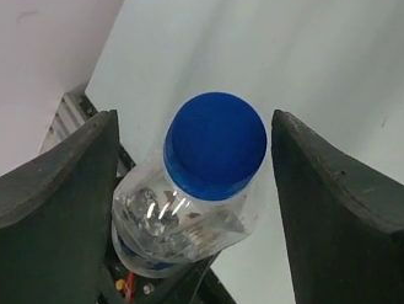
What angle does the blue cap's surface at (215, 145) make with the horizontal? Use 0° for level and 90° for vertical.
48 degrees
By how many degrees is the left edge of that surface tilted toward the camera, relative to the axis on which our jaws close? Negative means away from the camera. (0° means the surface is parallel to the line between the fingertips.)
1
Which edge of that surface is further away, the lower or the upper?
The upper edge
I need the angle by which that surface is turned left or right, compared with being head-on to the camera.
2 degrees right
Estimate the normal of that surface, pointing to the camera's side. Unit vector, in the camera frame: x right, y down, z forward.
[0.02, -0.18, -0.98]
